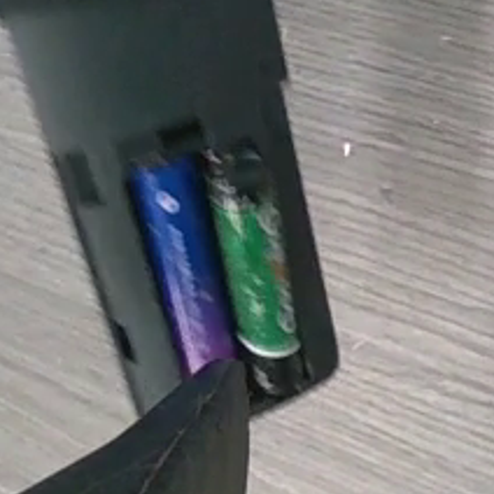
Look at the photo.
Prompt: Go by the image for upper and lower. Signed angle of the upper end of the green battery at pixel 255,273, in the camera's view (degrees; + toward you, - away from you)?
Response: 25

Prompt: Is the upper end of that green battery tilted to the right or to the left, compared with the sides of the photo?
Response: To the left

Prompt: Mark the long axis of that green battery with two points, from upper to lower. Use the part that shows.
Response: 230,149 and 280,396

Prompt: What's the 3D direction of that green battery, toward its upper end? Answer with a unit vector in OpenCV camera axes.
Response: x=-0.18, y=-0.90, z=-0.39

